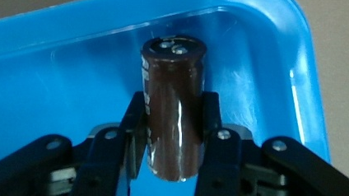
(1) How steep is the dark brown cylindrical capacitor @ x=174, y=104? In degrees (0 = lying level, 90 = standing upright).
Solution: 1 deg
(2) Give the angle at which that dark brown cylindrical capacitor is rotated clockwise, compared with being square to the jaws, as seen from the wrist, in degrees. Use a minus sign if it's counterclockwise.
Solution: 0
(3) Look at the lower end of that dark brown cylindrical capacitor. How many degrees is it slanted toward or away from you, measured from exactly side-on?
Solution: 31 deg away
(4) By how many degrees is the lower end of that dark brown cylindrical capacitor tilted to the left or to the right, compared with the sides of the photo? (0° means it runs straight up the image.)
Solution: 2 deg right
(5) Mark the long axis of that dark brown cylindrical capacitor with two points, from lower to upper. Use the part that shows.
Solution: x=178, y=181 and x=171, y=36
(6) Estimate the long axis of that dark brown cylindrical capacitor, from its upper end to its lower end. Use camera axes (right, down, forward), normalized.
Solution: (0.05, 0.87, 0.48)
